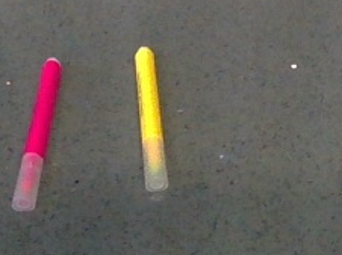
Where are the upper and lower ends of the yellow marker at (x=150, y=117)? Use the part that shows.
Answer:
(x=143, y=47) and (x=157, y=191)
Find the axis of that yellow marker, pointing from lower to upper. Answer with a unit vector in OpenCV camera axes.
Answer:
(-0.10, -0.77, 0.63)
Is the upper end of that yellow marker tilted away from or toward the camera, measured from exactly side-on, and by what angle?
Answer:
41° away from the camera
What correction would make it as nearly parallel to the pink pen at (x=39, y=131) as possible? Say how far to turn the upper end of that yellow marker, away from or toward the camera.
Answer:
Turn it 3° toward the camera
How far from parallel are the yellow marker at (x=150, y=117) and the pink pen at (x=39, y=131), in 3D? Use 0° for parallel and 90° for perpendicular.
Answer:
7°
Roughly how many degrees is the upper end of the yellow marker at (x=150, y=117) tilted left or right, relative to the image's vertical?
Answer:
5° left
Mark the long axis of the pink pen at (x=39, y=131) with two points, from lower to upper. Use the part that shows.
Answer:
(x=22, y=211) and (x=55, y=58)
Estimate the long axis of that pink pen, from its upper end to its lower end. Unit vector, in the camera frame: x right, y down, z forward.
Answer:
(-0.01, 0.81, -0.59)
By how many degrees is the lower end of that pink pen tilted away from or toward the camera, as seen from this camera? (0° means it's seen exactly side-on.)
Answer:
36° toward the camera
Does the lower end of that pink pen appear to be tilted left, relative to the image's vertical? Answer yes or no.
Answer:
Yes
